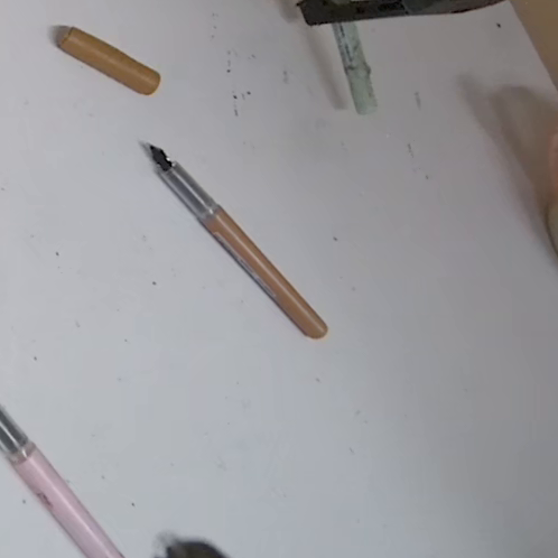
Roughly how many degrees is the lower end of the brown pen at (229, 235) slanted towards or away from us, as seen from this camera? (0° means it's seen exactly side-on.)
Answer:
20 degrees away
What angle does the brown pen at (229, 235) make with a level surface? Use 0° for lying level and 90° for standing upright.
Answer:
1 degree
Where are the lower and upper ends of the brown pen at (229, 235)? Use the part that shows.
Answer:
(323, 337) and (145, 145)
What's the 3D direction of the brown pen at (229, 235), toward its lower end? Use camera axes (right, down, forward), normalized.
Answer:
x=0.59, y=0.70, z=0.40
